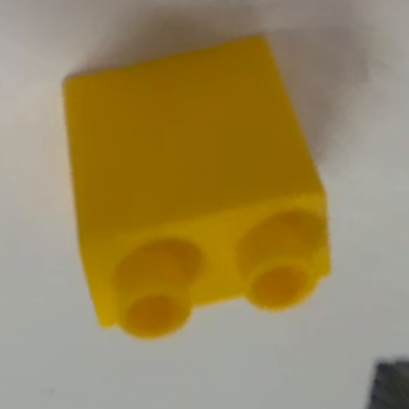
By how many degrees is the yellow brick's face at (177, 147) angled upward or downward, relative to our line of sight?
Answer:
Up by 40 degrees.
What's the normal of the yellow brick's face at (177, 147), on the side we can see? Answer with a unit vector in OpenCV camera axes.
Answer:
[-0.06, -0.60, -0.80]
